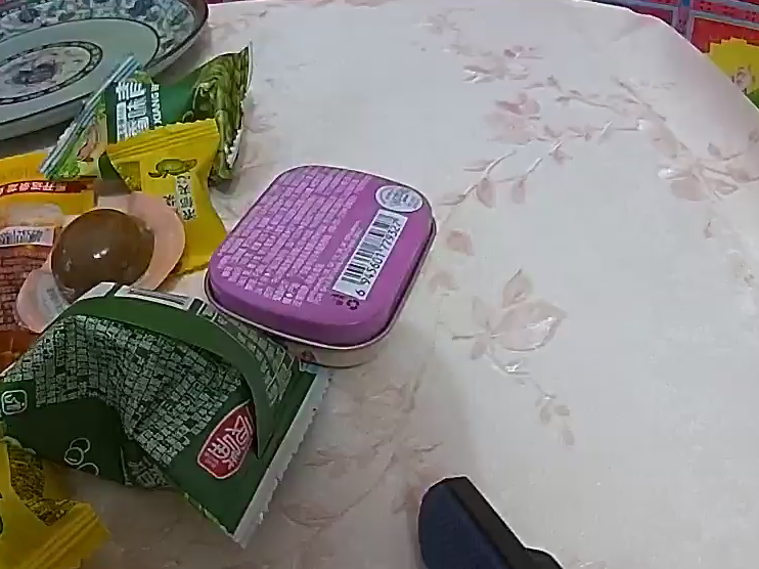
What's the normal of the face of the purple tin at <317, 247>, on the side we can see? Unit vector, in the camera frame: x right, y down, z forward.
x=0.03, y=-0.70, z=-0.71
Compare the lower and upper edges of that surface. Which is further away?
Upper.
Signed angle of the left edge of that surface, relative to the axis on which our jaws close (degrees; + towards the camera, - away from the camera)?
-13
